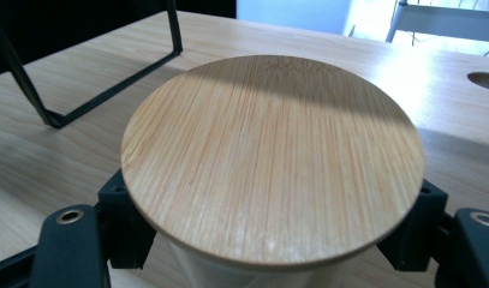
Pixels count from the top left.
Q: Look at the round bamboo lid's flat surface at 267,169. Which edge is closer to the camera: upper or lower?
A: lower
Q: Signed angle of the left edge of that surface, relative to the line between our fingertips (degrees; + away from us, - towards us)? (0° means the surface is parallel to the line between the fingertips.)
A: 1
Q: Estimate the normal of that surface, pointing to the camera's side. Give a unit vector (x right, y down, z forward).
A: (0.01, -0.74, -0.68)
